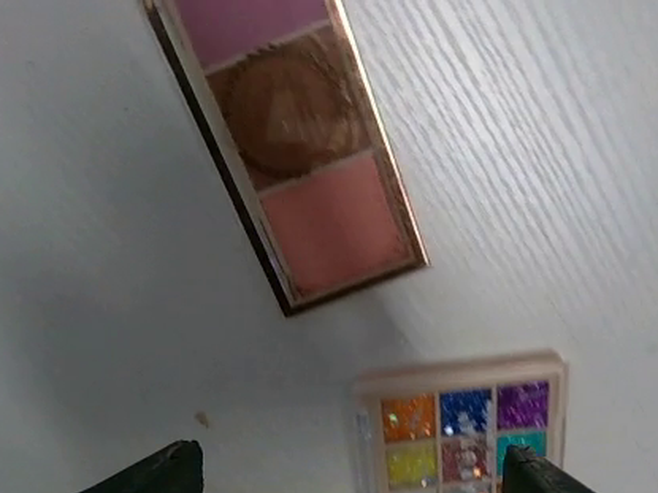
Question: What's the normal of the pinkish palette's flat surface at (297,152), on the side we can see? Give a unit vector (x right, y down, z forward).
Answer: (0.00, 0.24, -0.97)

